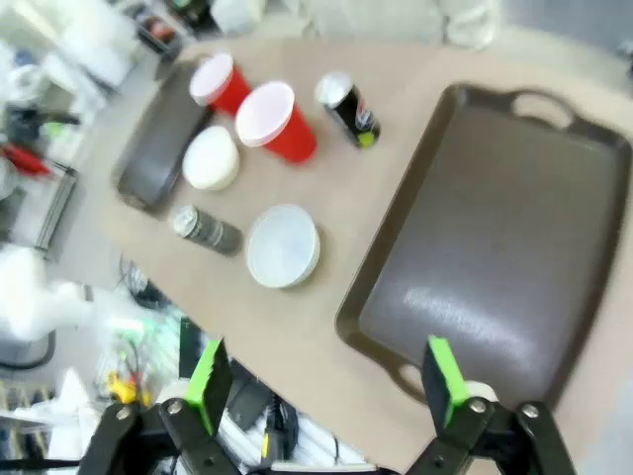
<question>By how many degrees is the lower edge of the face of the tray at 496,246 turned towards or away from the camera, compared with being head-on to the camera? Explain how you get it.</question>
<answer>Normal (right, down, forward): [-0.48, -0.30, -0.82]
Result: towards the camera by 16 degrees</answer>
